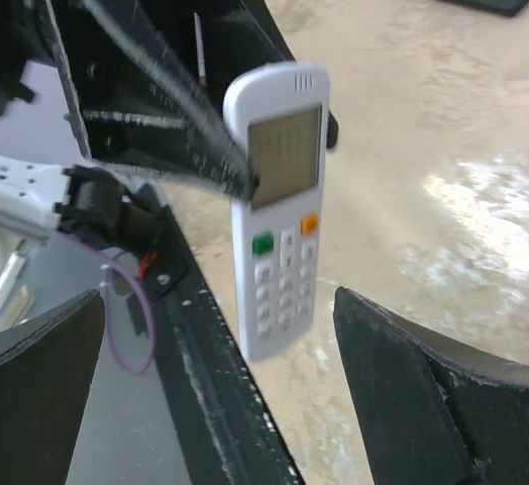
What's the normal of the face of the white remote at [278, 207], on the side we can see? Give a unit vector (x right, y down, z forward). [0.56, 0.44, -0.70]
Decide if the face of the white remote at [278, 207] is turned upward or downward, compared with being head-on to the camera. downward
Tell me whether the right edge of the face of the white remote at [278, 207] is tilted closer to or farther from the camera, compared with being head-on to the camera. farther from the camera
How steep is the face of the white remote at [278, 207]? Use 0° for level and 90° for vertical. 86 degrees
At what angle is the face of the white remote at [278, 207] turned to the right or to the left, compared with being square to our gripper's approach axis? 31 degrees to the right
